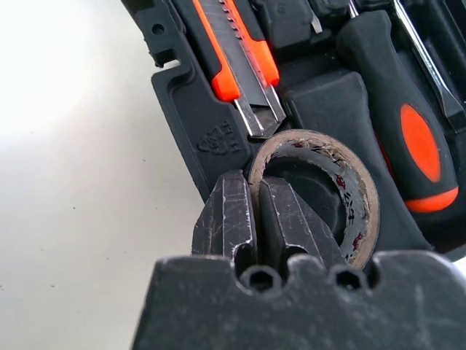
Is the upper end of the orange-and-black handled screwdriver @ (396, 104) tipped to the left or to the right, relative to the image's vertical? To the left
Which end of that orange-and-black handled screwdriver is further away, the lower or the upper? The upper end
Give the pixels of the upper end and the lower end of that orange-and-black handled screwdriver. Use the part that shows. (349, 1) and (444, 209)
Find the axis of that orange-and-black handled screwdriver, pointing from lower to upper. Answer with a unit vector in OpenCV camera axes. x=-0.33, y=-0.93, z=0.13
